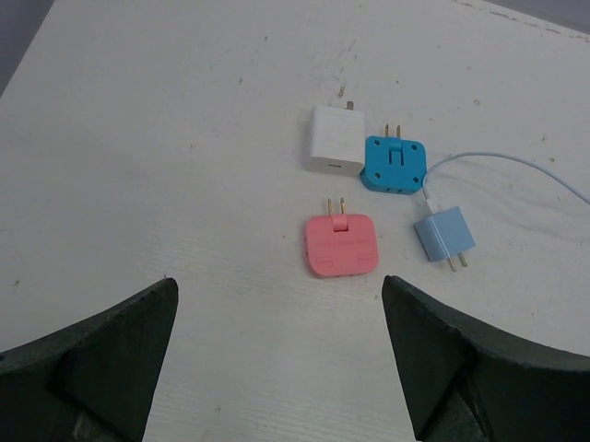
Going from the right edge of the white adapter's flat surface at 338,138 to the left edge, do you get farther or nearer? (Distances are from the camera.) Nearer
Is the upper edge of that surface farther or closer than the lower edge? Farther
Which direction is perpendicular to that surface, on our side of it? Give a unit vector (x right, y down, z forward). [0.15, -0.28, -0.95]
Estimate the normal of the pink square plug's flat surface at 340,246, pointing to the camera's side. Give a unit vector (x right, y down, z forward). [0.14, -0.29, -0.95]
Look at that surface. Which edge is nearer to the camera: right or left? The left edge
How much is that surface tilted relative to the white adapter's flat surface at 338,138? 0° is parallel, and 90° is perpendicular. 1 deg
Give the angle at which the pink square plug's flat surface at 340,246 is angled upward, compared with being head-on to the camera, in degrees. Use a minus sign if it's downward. 13
